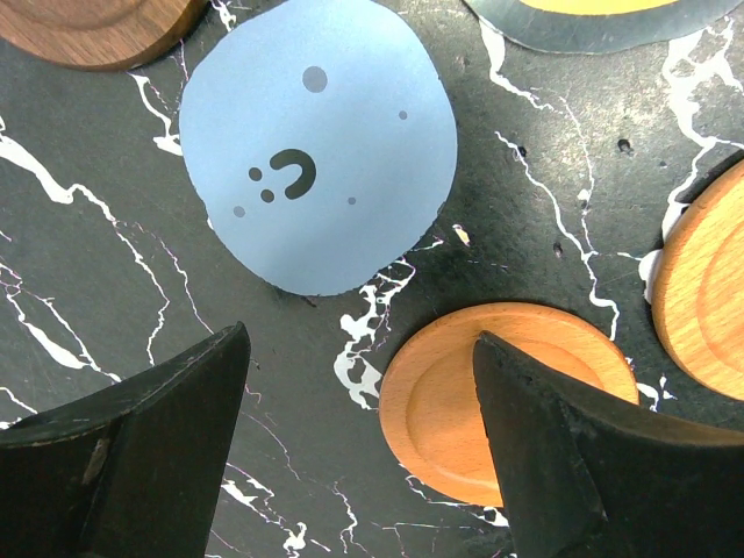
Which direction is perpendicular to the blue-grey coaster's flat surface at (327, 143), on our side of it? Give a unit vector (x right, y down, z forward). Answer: x=-0.11, y=0.41, z=-0.90
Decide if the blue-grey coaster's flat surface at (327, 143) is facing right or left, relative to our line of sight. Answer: Left.
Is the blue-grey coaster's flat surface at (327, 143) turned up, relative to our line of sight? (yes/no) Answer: No.
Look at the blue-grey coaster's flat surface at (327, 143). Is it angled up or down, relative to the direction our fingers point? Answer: Up.
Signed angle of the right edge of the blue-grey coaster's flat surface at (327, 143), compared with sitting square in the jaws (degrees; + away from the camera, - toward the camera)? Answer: -7
